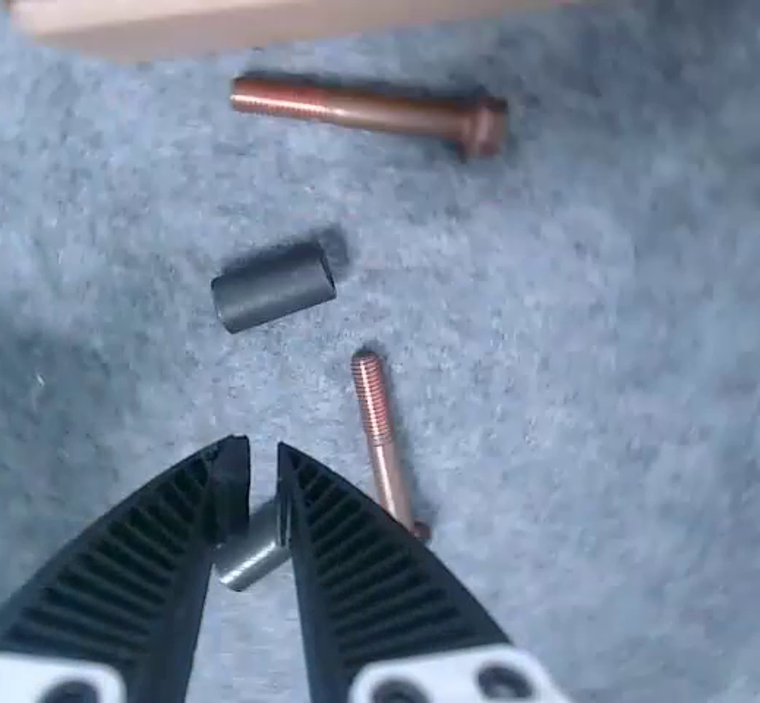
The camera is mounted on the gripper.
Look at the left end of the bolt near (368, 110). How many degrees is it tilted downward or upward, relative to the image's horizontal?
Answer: Up by 8°
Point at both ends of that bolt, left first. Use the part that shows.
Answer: (231, 92) and (507, 129)
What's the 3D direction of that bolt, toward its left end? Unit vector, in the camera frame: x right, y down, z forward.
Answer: [-0.99, -0.16, -0.03]
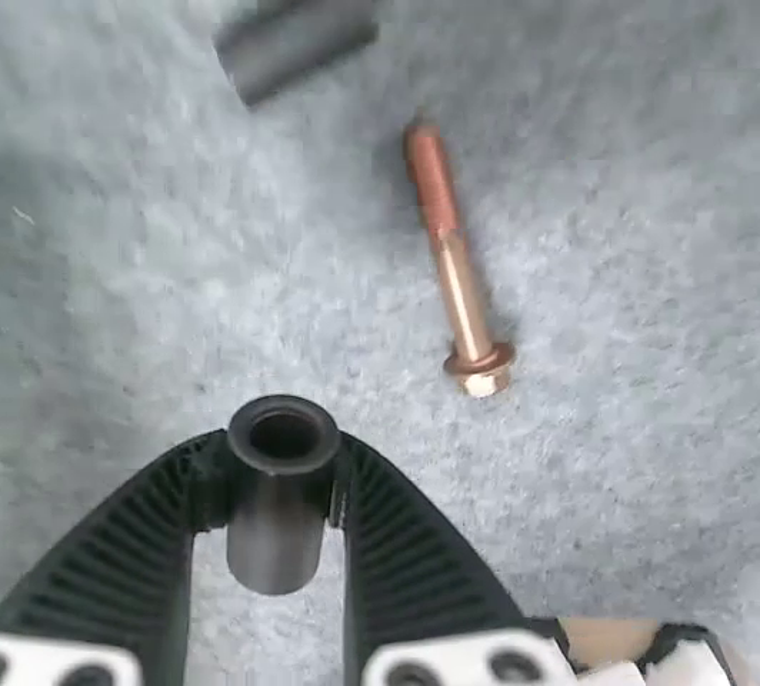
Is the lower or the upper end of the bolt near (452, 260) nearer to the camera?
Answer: Upper
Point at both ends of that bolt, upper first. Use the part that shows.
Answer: (418, 119) and (486, 396)
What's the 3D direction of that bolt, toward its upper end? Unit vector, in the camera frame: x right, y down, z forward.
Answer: [-0.27, -0.88, -0.39]
